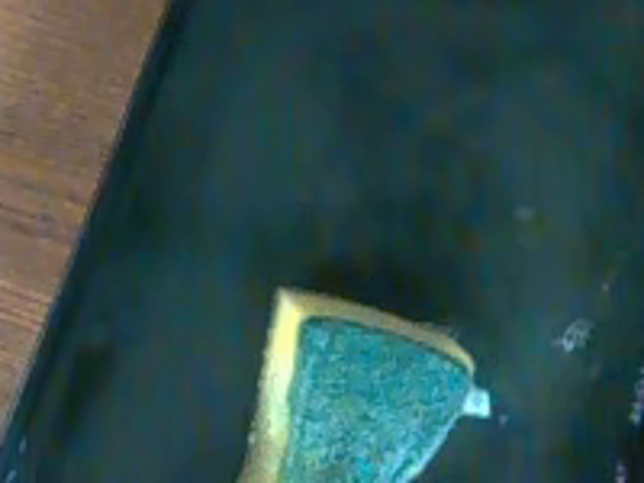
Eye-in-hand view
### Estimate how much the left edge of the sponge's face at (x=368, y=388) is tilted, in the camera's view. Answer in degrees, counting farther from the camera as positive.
-17

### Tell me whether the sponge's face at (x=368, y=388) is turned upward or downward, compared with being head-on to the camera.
Down

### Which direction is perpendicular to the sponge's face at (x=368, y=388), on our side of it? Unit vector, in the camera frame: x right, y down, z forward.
(0.24, 0.20, -0.95)

